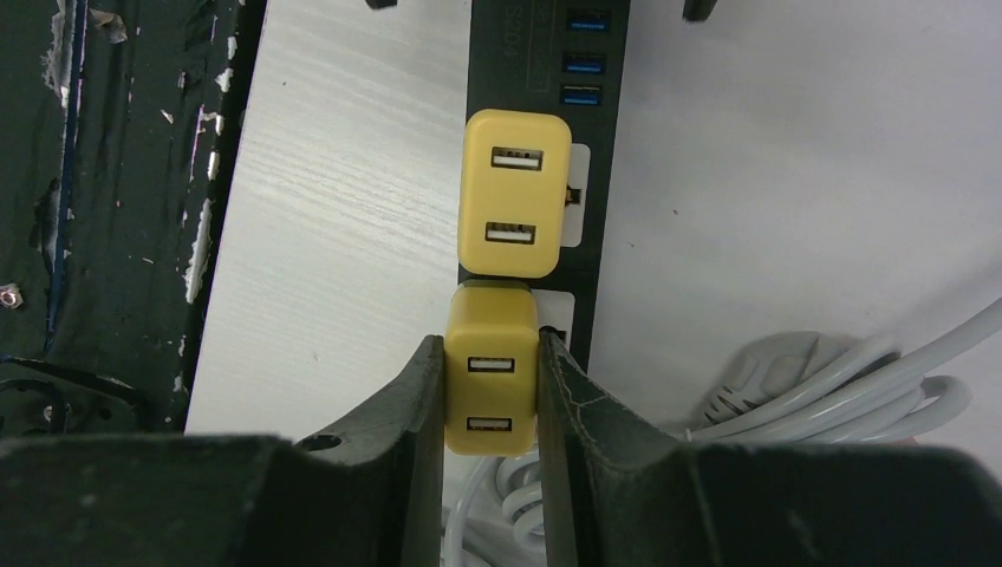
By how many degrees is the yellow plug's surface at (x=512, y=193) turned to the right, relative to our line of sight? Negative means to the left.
2
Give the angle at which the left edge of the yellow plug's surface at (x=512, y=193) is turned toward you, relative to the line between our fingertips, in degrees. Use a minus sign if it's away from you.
0
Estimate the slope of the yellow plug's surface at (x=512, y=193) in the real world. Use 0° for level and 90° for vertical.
5°
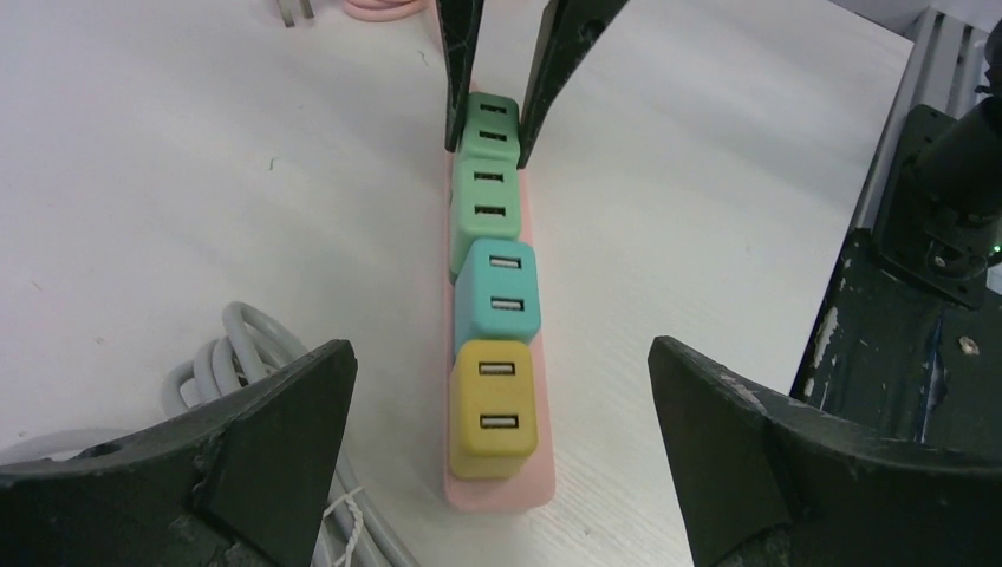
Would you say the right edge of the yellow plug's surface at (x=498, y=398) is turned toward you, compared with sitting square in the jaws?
no
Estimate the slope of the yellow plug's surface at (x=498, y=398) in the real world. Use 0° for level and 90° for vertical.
3°
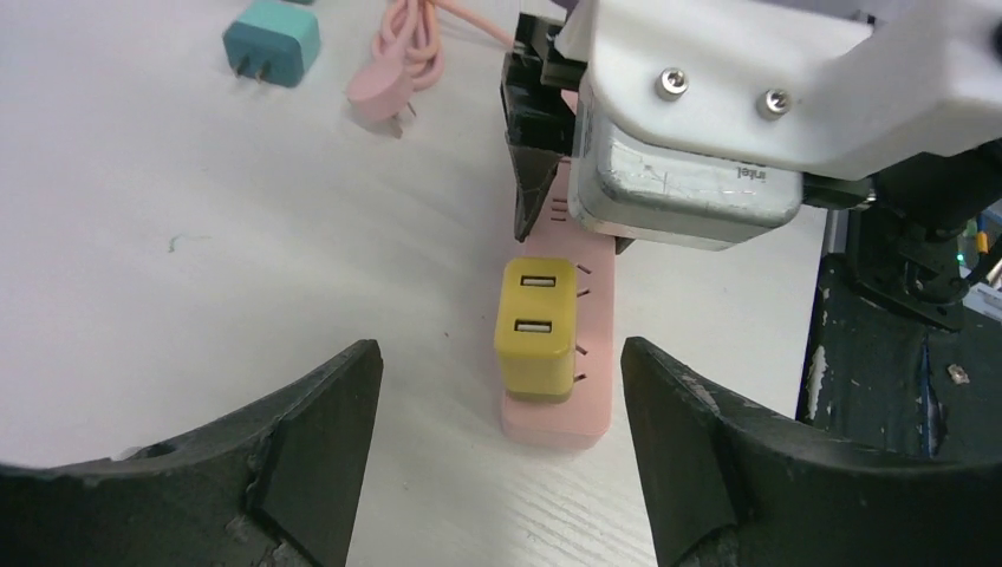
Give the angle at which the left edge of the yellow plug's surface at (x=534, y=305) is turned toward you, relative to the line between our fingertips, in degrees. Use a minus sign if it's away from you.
3
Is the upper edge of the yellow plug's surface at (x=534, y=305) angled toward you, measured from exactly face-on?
no
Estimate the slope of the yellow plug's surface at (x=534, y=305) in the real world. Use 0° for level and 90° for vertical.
8°
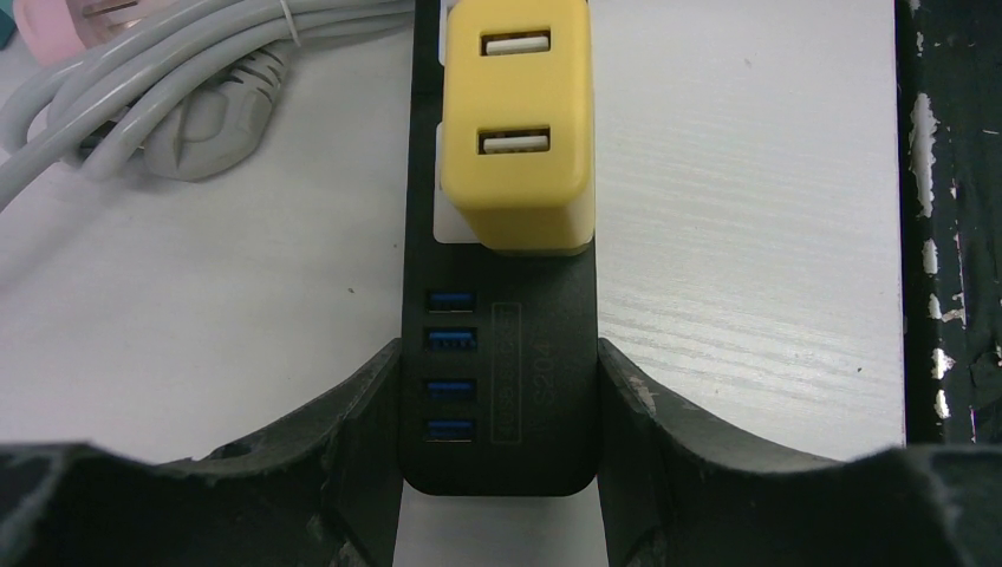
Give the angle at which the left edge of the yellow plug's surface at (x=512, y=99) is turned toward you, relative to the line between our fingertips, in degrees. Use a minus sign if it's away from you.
-6
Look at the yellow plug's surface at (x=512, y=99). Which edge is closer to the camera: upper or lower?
lower
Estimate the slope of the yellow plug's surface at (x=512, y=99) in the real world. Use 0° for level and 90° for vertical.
10°
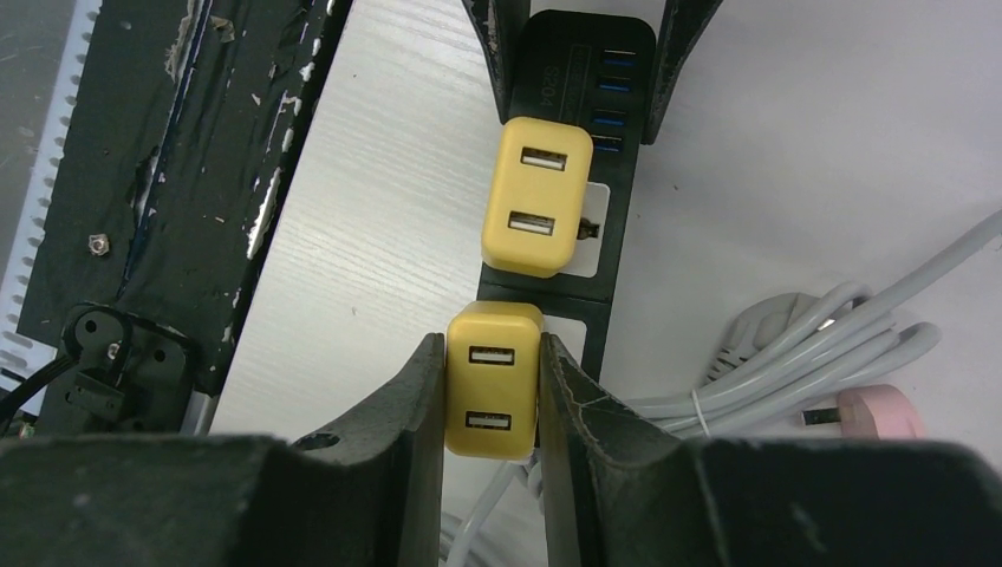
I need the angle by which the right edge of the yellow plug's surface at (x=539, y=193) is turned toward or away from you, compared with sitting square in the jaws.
1° toward
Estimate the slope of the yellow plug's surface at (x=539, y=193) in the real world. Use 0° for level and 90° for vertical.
7°
